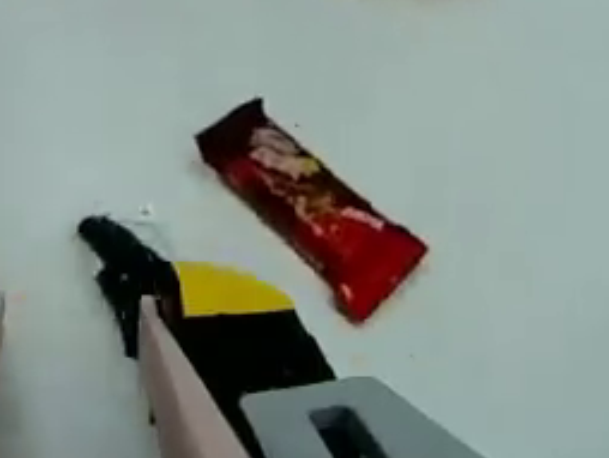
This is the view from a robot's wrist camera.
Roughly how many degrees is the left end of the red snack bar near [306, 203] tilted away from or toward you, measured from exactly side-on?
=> Away from me by 15°
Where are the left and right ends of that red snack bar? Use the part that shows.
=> [212, 118] and [396, 288]
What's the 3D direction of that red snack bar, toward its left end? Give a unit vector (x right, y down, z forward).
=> (-0.71, -0.67, 0.22)
